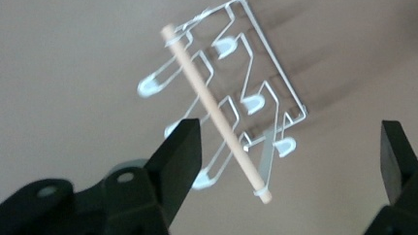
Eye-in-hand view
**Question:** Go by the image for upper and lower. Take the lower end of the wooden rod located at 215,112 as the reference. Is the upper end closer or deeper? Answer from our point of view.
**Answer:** closer

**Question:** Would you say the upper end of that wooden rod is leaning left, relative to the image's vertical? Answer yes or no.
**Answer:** yes

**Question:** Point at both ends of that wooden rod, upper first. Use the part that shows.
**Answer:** 164,27 and 268,202

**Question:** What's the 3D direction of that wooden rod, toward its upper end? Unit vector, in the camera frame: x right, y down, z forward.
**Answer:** [-0.51, -0.82, -0.26]

